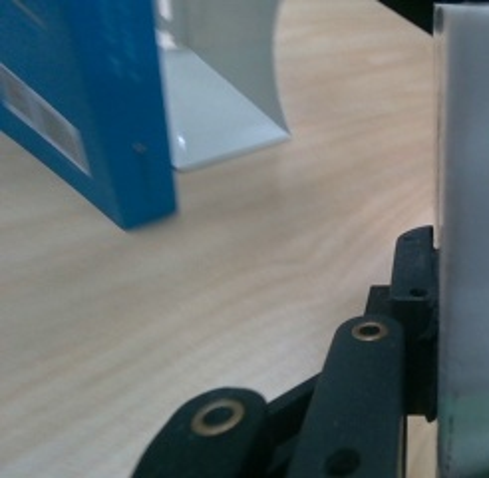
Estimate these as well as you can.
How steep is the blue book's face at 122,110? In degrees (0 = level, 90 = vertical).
89°

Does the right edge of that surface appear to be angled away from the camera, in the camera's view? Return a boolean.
true

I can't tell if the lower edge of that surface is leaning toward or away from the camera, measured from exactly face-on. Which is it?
away from the camera

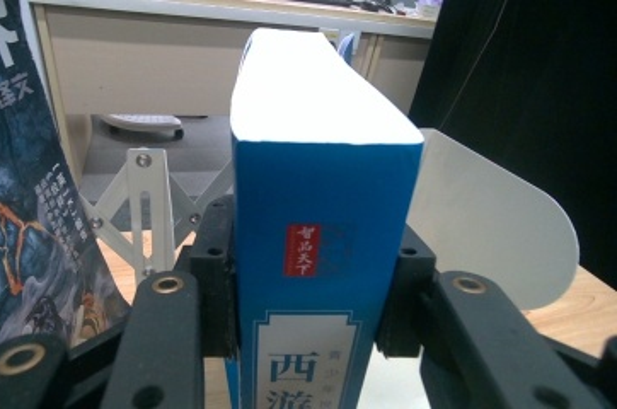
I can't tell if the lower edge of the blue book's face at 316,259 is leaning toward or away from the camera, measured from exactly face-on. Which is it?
away from the camera

